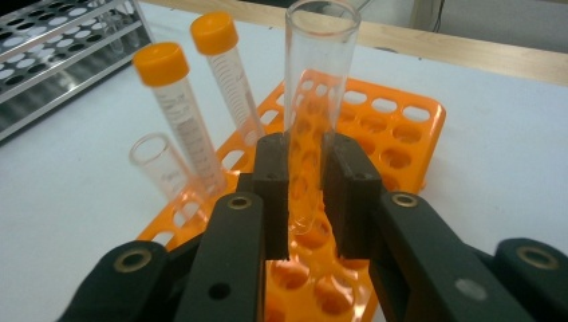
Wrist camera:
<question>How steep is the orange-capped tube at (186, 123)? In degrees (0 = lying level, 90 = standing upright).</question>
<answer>83°</answer>
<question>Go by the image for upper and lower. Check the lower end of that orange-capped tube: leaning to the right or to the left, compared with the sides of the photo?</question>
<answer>right</answer>
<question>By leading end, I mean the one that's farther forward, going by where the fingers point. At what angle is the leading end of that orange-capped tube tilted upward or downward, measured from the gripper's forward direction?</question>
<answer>64° down</answer>
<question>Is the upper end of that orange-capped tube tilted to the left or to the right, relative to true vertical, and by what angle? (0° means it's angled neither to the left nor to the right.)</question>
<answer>2° right</answer>
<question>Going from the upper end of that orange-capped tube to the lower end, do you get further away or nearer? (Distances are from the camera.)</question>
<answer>further away</answer>
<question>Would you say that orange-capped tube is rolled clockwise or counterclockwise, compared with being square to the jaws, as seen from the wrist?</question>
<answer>CCW</answer>
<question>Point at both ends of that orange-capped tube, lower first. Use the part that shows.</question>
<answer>(218, 194) and (151, 44)</answer>
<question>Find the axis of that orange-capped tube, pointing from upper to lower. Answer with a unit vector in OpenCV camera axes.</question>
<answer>[0.13, 0.71, 0.69]</answer>
